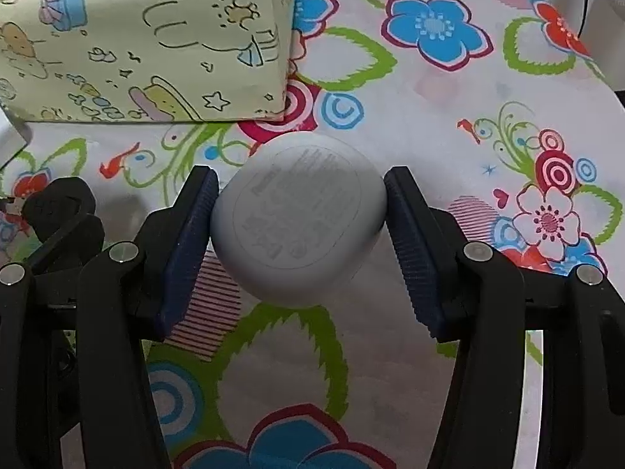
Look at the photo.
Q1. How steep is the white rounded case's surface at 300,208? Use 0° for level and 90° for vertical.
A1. 5°

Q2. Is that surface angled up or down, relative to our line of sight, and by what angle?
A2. up by 20°

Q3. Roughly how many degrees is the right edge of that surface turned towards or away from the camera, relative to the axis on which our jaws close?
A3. towards by 3°

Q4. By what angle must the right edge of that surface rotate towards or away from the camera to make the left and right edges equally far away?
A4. turn it away from the camera by 2°

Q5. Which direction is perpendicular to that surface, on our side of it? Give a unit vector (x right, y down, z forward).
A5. [-0.01, -0.29, -0.96]

